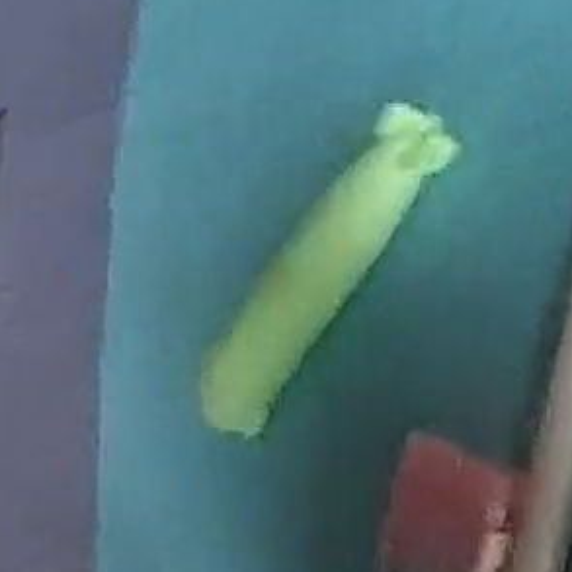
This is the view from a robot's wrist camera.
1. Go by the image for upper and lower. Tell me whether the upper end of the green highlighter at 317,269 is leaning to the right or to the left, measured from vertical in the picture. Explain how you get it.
Ends: upper 433,116; lower 210,426
Result: To the right.
